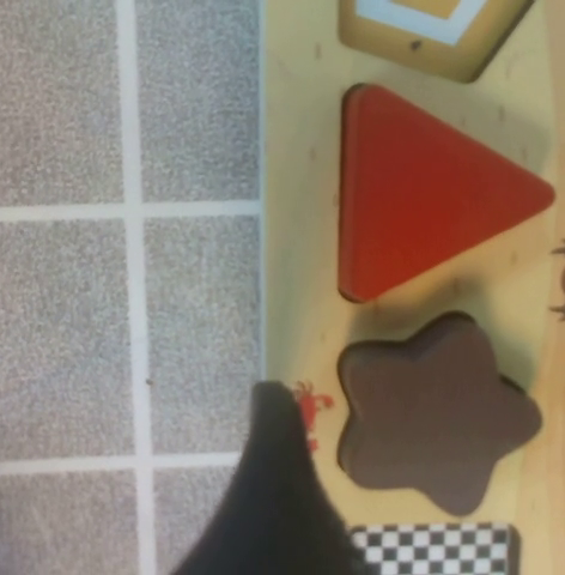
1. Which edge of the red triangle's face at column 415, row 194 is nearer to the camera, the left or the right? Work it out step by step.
Normal (right, down, forward): x=0.17, y=0.15, z=-0.97
Result: the left edge
